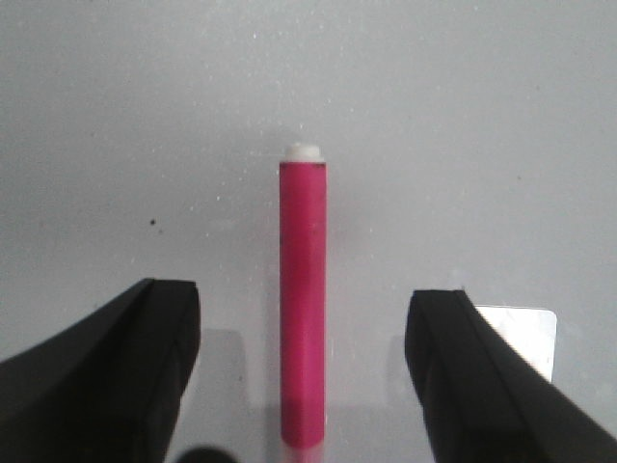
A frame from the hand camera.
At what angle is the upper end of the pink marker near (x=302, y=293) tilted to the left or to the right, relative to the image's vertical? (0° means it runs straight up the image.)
0°

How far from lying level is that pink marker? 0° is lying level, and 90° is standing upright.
2°

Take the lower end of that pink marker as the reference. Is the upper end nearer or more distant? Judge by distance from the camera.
nearer

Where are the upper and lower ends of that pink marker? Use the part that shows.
(x=302, y=144) and (x=302, y=462)

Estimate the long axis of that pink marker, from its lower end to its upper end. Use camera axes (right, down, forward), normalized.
[0.00, -0.99, -0.14]

